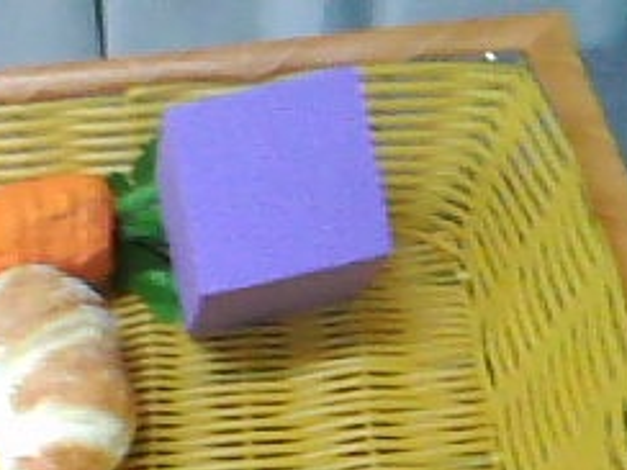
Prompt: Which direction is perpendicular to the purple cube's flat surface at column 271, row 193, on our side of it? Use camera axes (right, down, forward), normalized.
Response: x=0.13, y=-0.27, z=-0.95

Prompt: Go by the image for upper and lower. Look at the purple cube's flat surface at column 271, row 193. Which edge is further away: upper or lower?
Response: upper

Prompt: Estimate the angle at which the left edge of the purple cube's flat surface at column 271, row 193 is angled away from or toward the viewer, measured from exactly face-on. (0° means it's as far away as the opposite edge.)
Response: toward by 6°

